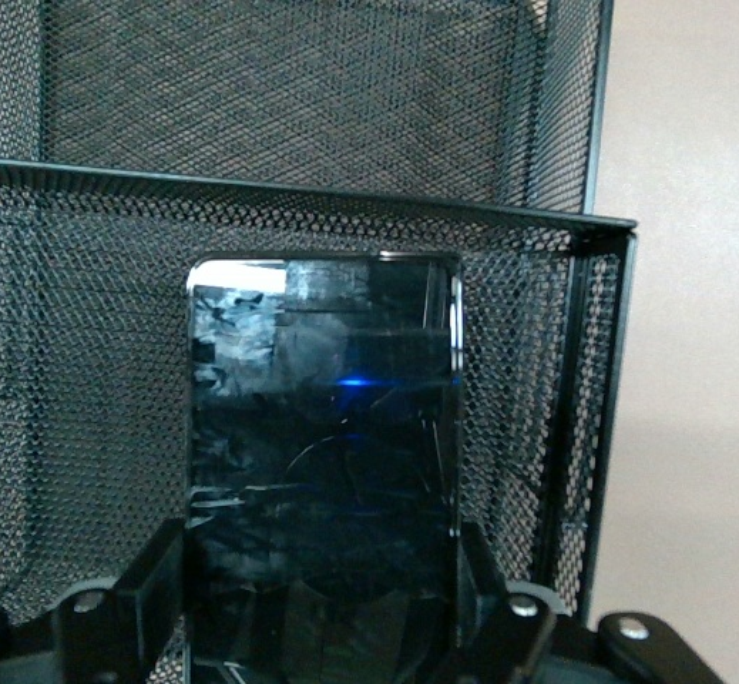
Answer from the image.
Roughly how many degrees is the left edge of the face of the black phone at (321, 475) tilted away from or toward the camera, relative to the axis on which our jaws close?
0 degrees
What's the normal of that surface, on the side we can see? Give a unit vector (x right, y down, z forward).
(0.02, 0.02, -1.00)
